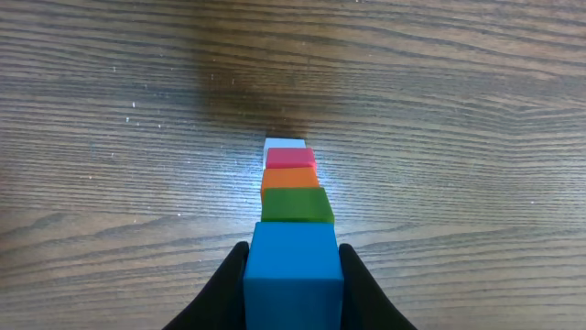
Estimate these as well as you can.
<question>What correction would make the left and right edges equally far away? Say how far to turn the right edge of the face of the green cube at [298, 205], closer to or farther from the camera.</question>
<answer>Turn it closer to the camera by 2 degrees</answer>
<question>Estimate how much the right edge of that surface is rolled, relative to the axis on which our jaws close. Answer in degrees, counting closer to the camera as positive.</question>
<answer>1</answer>
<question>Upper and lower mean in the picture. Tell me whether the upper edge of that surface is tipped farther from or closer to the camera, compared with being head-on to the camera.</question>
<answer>Farther from the camera</answer>
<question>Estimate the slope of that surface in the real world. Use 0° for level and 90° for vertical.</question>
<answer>84 degrees</answer>
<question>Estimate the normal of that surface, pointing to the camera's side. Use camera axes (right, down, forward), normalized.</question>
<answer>[0.01, -0.91, -0.41]</answer>
